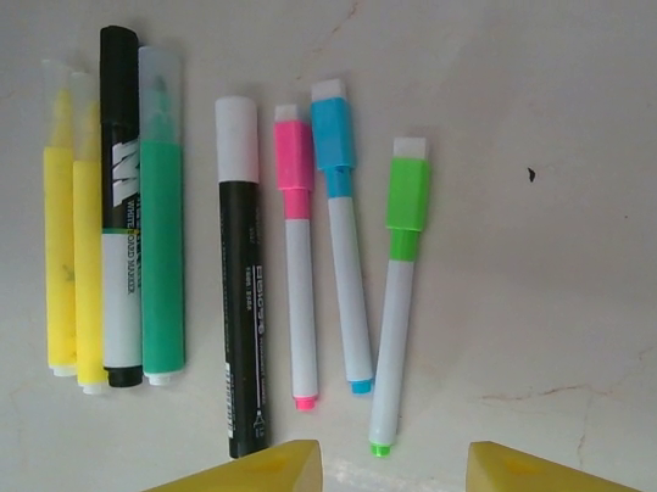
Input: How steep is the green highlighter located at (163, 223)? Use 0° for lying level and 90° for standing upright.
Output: 1 deg
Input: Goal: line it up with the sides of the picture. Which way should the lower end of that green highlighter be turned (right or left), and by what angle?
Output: turn it 1 deg left
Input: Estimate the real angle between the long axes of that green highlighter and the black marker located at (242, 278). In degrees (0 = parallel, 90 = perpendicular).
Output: 1 deg
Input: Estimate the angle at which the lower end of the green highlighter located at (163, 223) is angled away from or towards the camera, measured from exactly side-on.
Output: 5 deg towards the camera
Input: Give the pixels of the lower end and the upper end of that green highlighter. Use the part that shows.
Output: (167, 384) and (159, 48)
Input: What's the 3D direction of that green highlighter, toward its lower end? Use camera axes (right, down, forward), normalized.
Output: x=0.00, y=1.00, z=-0.03
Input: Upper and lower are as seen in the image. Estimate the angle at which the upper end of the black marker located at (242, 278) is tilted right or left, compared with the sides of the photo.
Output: 2 deg left
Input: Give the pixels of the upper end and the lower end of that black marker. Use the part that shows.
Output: (237, 96) and (248, 455)
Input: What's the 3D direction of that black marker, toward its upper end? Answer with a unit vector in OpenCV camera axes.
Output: x=-0.02, y=-1.00, z=0.04
